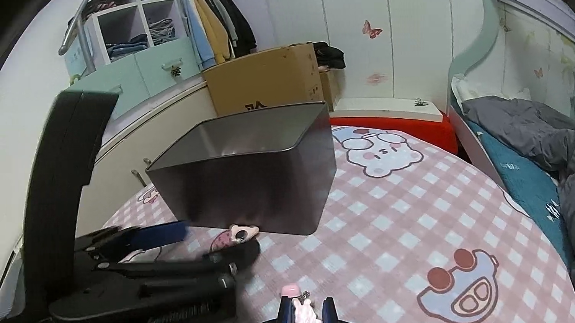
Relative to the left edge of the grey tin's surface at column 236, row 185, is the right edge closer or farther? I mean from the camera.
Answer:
Closer
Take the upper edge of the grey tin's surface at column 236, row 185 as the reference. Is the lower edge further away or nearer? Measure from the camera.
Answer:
Further away
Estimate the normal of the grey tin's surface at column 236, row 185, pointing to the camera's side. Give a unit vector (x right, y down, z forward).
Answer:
(-0.31, 0.52, -0.79)
